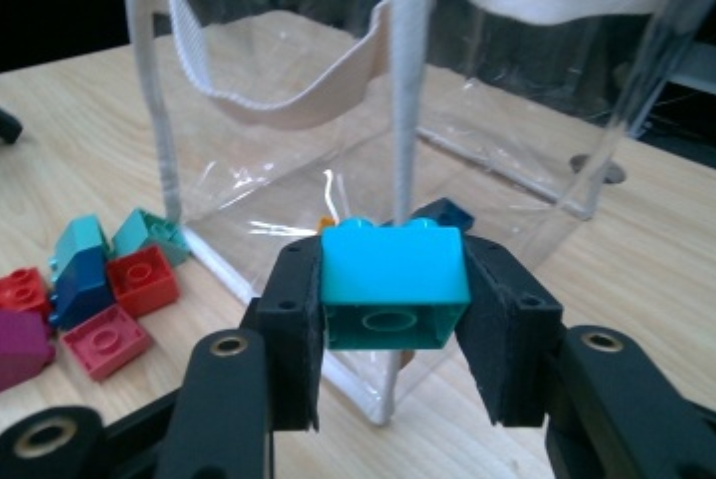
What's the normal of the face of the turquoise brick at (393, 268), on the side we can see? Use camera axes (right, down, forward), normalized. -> [-0.03, -0.50, -0.87]
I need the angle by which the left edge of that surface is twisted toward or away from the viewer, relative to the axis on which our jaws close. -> 3 degrees away
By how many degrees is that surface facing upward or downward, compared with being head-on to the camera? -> 26 degrees up
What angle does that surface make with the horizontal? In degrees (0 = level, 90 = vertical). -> 17 degrees
